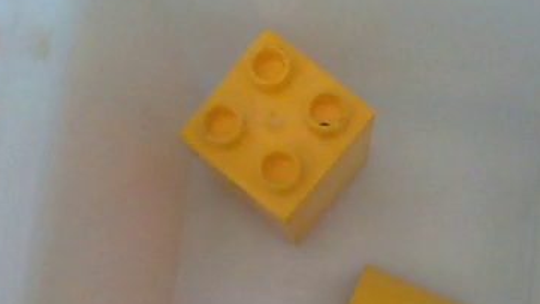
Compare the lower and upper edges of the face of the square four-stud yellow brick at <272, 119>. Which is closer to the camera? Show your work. Normal (right, down, forward): [-0.04, -0.22, -0.97]
Result: the lower edge
